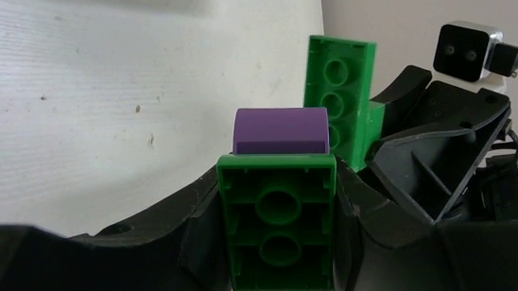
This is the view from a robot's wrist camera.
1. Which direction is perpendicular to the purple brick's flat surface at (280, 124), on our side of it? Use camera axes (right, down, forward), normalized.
x=-0.01, y=-0.57, z=-0.82
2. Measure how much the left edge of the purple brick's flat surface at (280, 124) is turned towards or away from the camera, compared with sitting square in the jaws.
5 degrees towards.
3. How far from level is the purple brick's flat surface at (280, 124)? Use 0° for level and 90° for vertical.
68 degrees.
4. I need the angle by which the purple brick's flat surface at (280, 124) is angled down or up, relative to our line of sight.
38 degrees up.
